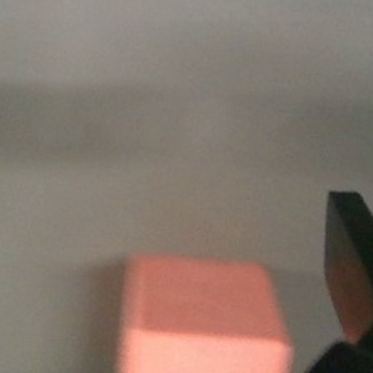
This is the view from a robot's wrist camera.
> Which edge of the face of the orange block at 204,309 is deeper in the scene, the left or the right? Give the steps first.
Normal (right, down, forward): [0.11, -0.92, -0.39]
Result: right
